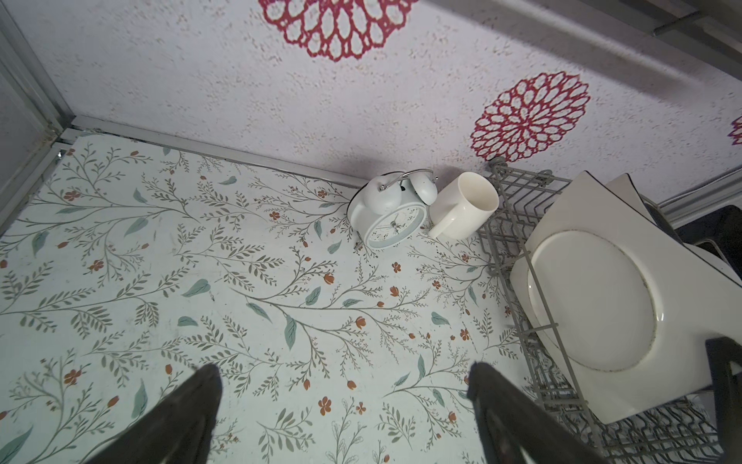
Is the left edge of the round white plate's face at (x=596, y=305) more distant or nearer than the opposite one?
More distant
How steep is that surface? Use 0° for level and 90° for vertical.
85 degrees
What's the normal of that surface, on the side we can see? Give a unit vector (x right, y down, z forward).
[-0.88, 0.04, -0.47]
